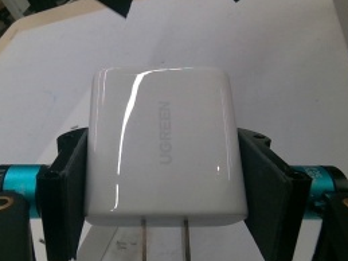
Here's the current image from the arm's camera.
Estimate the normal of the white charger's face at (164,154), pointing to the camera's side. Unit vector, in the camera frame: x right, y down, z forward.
x=0.06, y=-0.45, z=-0.89
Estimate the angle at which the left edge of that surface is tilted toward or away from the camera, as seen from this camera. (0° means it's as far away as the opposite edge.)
Toward by 2°.
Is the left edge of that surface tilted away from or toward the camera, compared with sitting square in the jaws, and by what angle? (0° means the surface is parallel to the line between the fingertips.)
Away by 4°.
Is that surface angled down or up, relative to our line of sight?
Up.
